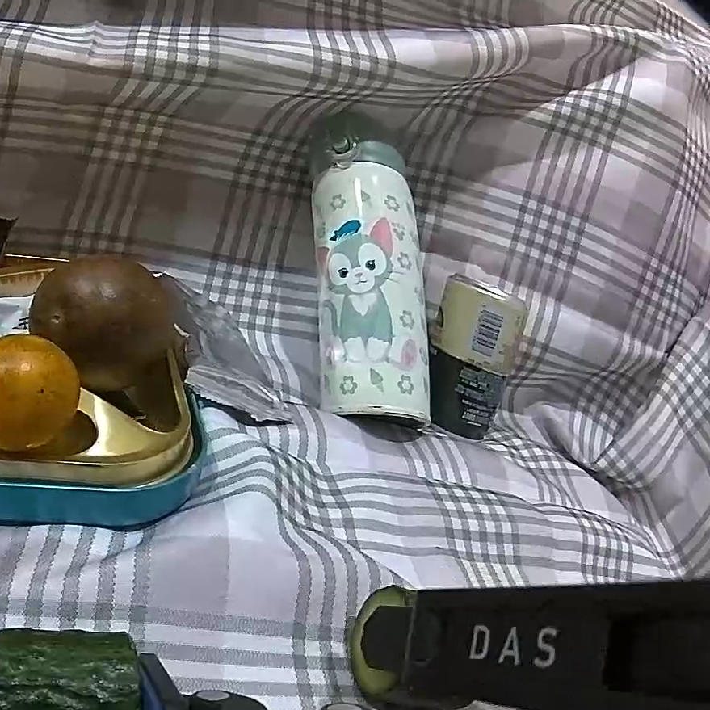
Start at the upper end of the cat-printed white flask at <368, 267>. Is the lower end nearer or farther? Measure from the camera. Nearer.
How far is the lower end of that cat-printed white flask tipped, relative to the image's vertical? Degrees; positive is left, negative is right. -4
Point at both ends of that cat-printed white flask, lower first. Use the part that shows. <371, 424> and <351, 112>
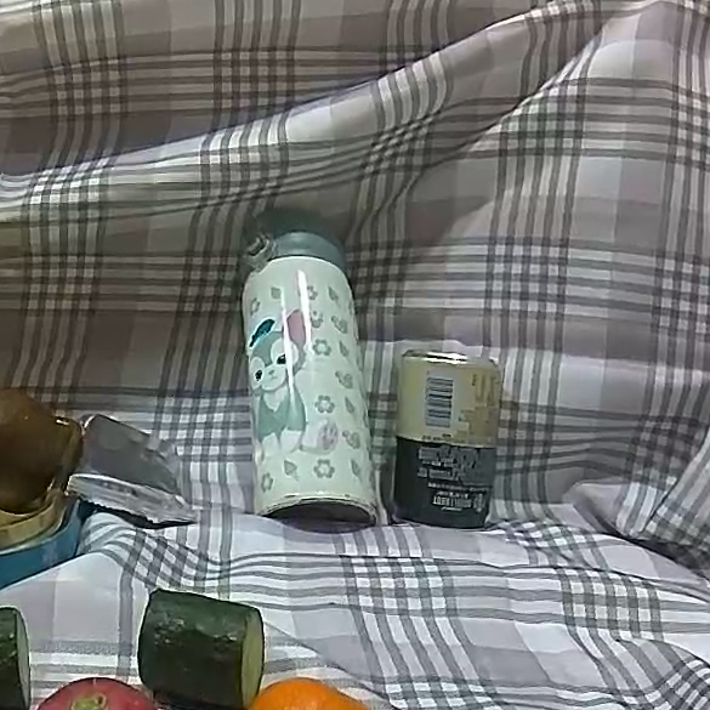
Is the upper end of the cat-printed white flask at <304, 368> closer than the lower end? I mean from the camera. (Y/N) N
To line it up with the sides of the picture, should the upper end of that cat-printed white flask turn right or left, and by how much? Turn it right by 6 degrees.
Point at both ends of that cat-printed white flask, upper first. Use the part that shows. <285, 211> and <318, 528>
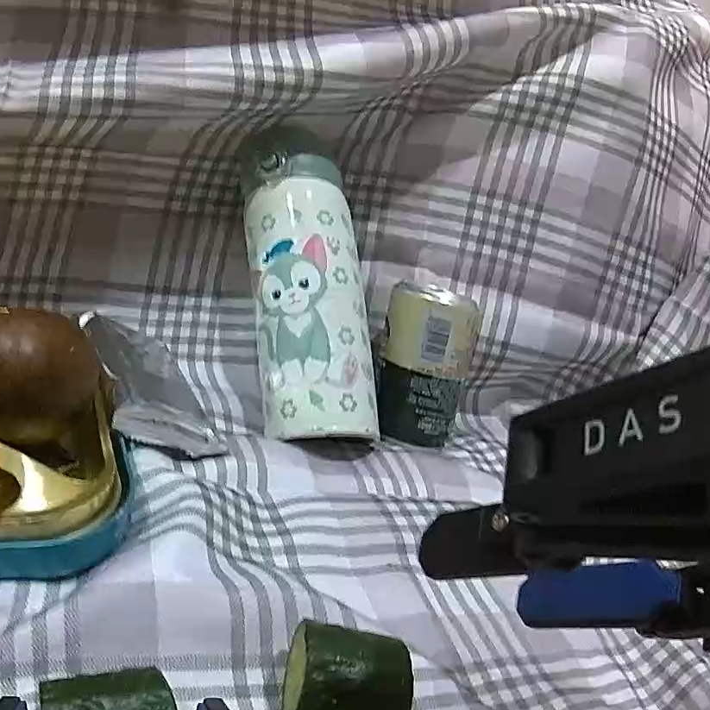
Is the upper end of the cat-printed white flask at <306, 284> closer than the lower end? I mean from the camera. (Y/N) N
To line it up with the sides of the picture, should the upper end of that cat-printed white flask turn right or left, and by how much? Turn it right by 7 degrees.
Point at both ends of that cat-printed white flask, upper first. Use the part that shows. <283, 127> and <321, 444>
